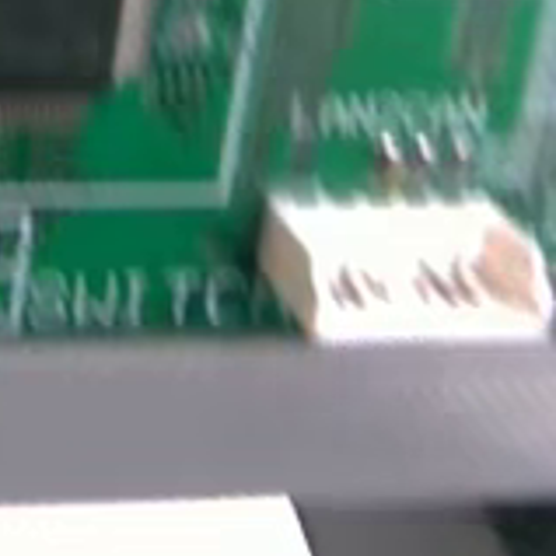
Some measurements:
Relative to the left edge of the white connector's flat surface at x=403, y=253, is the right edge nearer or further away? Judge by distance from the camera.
further away
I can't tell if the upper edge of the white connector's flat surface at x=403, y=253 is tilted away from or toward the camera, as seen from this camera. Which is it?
away
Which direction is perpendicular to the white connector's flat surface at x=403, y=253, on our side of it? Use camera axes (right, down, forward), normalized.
(0.45, -0.36, -0.82)
